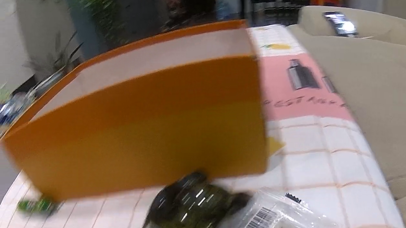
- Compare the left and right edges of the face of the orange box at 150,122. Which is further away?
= left
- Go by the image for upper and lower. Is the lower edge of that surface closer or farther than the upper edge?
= farther
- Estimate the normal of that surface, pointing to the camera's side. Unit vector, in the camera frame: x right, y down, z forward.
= x=-0.08, y=0.49, z=-0.87
